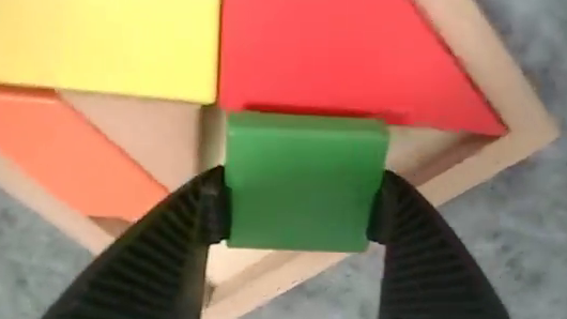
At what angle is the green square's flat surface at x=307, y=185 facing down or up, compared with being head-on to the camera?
36 deg down.
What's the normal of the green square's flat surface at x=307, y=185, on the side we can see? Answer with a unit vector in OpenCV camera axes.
[0.01, 0.54, -0.84]
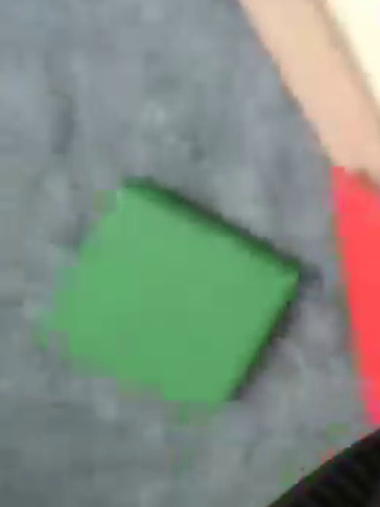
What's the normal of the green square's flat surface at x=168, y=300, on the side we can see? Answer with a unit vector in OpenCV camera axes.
[-0.22, 0.24, -0.95]
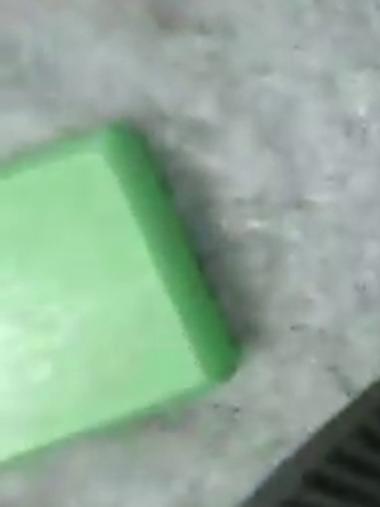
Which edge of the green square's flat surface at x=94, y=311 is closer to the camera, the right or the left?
Right.
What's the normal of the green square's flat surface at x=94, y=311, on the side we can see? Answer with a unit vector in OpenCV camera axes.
[-0.30, 0.15, -0.94]
